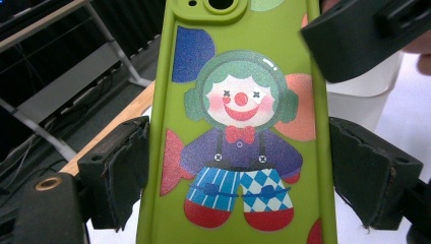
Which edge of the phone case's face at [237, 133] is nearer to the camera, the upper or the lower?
Lower
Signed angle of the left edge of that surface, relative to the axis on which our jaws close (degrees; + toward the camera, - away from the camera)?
-2
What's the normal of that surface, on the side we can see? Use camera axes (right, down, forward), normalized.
x=-0.04, y=-0.25, z=-0.97
